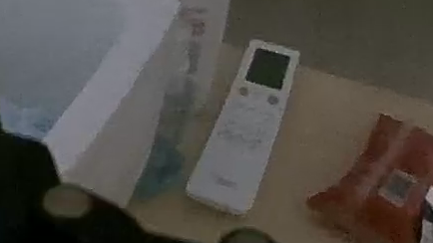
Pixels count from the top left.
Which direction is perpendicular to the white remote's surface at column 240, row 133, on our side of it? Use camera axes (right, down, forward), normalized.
(0.22, -0.70, -0.68)

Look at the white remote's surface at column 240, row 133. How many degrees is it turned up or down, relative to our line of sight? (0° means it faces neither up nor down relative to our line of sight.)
Up by 45°.

